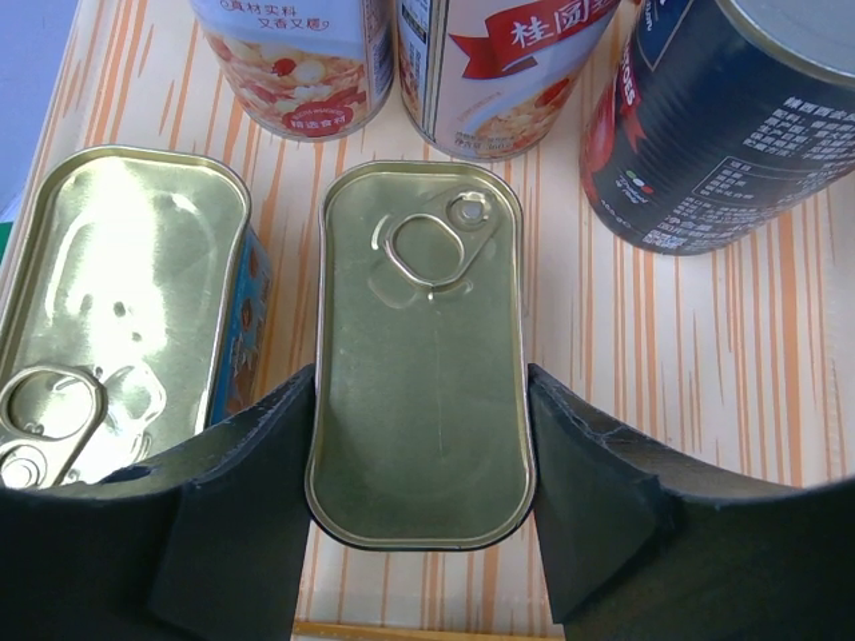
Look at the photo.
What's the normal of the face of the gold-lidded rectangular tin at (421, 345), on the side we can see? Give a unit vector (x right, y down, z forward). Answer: (0.02, -0.25, -0.97)
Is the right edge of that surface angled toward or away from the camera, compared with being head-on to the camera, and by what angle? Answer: 0°.
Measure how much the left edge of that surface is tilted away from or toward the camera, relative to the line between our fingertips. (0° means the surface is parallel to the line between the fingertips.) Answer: Toward the camera by 1°.
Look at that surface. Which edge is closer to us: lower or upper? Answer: The lower edge.
